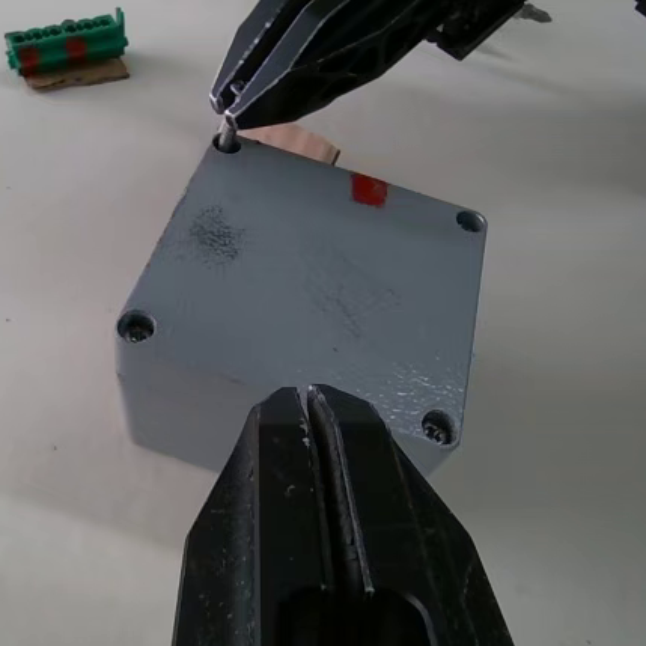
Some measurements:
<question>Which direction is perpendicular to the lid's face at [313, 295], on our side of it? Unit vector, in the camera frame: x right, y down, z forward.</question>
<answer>[0.25, -0.53, -0.81]</answer>
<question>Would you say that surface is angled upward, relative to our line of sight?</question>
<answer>yes</answer>
